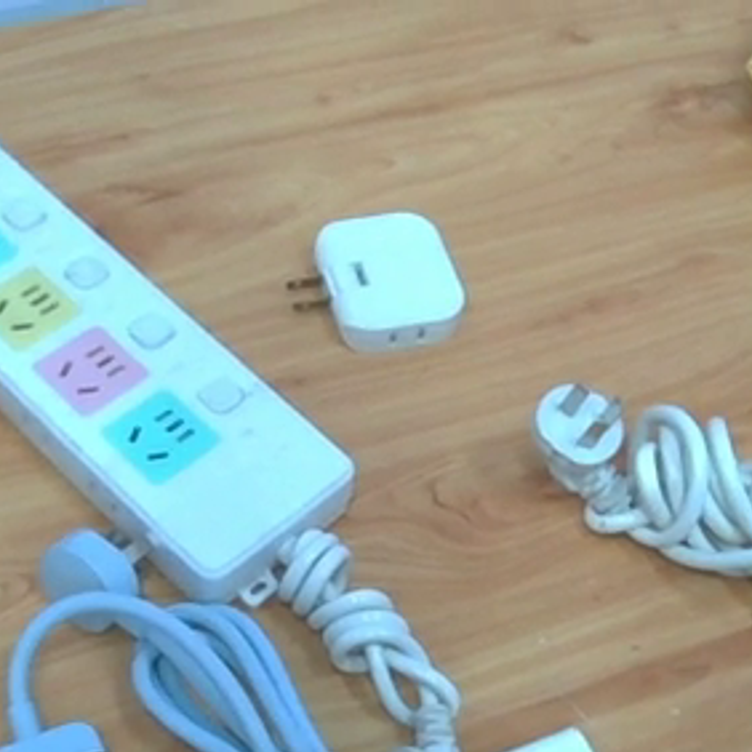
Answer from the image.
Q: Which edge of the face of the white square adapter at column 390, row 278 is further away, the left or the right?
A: Right
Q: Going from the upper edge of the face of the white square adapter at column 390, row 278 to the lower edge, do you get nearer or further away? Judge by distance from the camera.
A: Nearer
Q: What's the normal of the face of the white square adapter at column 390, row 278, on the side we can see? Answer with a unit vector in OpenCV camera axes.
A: [0.10, -0.62, -0.78]
